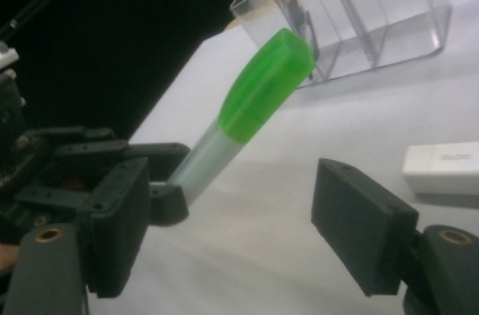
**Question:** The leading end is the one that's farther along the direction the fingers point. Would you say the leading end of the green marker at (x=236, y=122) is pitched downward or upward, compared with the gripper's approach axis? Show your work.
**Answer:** Ends: lower (x=179, y=196); upper (x=300, y=39)
Axis, upper to lower (right, down, forward): (-0.53, 0.61, 0.59)
Fingers: (-0.12, -0.29, 0.95)
Result: down

